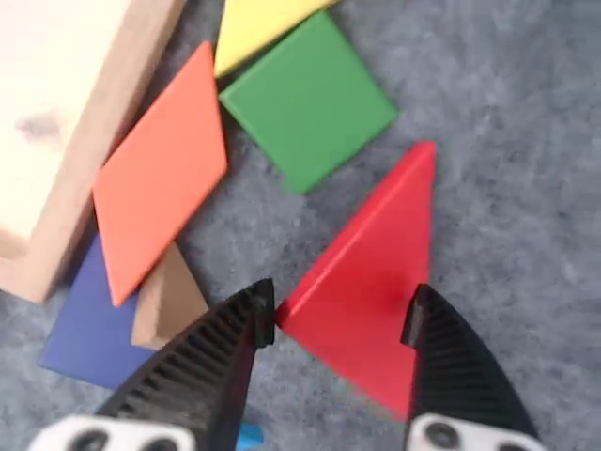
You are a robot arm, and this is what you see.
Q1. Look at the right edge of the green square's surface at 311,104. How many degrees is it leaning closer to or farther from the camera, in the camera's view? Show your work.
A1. Normal (right, down, forward): [0.09, 0.24, -0.97]
Result: 7° farther

